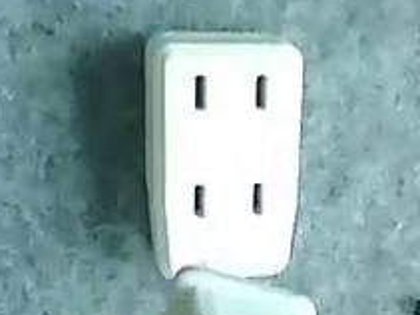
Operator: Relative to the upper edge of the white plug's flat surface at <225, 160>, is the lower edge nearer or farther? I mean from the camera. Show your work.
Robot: Normal (right, down, forward): x=0.18, y=0.19, z=-0.96
Result: farther
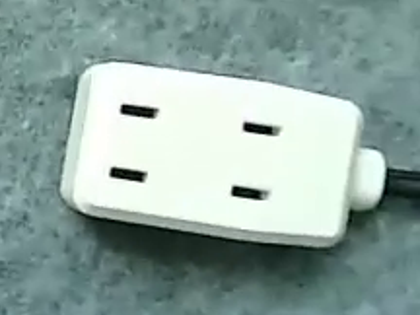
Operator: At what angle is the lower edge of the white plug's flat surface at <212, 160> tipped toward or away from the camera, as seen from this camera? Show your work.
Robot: Normal (right, down, forward): x=0.25, y=0.00, z=-0.97
Result: 0 degrees
